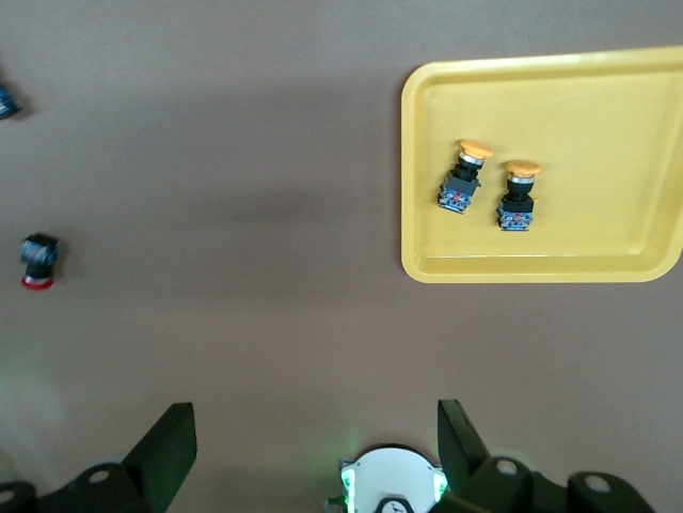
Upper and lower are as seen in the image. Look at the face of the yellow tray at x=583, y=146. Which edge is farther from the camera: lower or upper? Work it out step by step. Normal (right, down, forward): (-0.10, 0.44, -0.89)
Result: Lower
